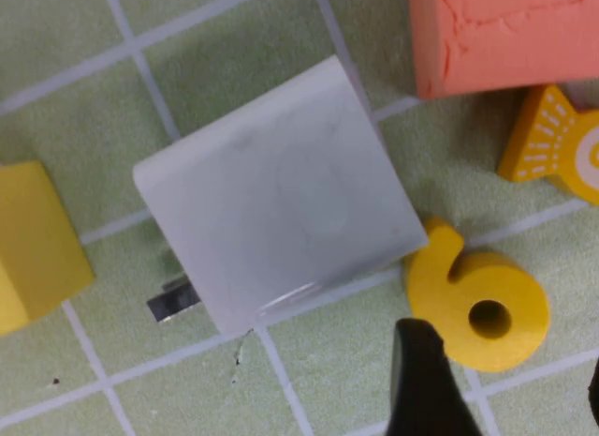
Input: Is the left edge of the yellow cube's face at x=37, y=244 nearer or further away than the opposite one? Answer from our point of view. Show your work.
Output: Normal (right, down, forward): [0.93, -0.33, -0.14]
Result: nearer
